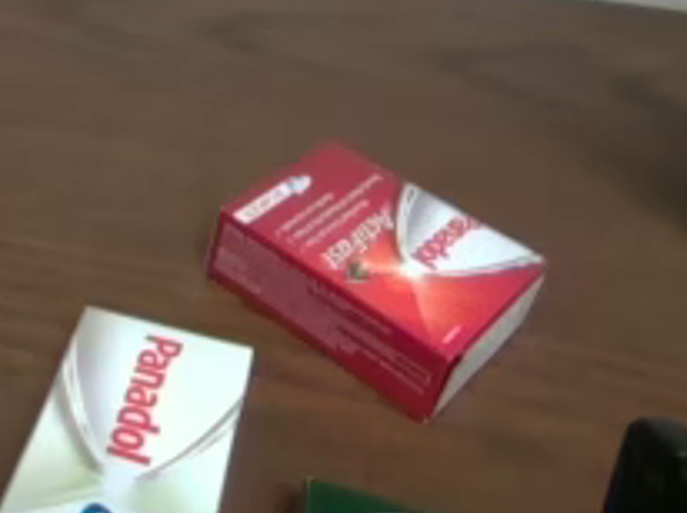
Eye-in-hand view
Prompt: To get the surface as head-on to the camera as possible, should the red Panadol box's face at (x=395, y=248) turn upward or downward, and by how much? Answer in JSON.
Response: {"turn": "down", "degrees": 51}

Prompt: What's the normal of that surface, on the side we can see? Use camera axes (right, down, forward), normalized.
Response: [0.24, -0.74, -0.62]

